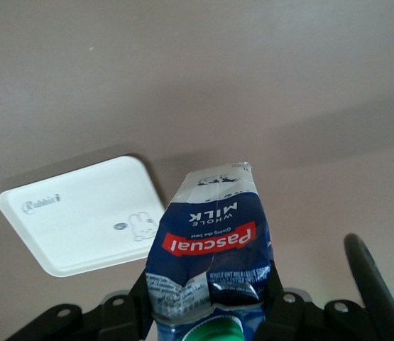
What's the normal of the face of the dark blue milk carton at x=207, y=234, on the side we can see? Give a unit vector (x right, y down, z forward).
x=-0.17, y=-0.95, z=-0.27
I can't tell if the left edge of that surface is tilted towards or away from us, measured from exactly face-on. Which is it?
Away
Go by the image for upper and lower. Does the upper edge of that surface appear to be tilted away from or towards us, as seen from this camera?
Away
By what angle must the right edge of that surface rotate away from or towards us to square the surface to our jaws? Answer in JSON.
{"turn": "away", "degrees": 8}
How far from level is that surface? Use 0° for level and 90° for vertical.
84°
